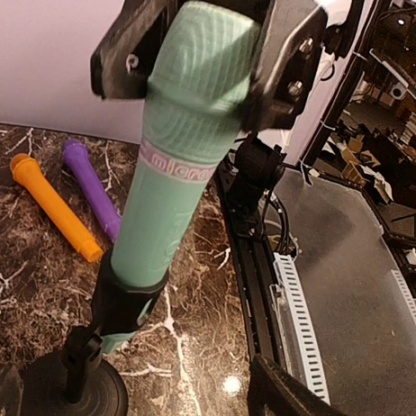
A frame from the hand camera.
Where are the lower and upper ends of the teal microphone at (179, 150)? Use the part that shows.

(134, 292) and (218, 6)

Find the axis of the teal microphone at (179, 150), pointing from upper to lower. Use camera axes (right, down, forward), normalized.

(-0.32, 0.75, 0.57)

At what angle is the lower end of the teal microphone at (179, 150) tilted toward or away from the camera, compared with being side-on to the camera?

35° away.

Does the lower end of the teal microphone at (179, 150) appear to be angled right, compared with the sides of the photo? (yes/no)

No.

